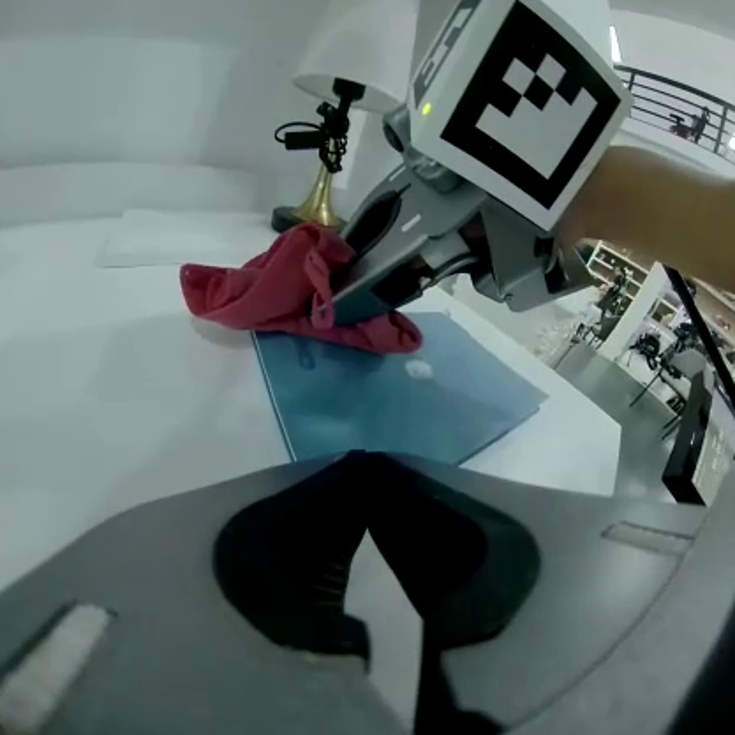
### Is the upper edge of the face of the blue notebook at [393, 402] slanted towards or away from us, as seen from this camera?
away

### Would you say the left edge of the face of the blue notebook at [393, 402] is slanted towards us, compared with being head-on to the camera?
yes

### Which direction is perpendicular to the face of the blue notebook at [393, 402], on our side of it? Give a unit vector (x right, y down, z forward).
[0.30, -0.73, -0.61]

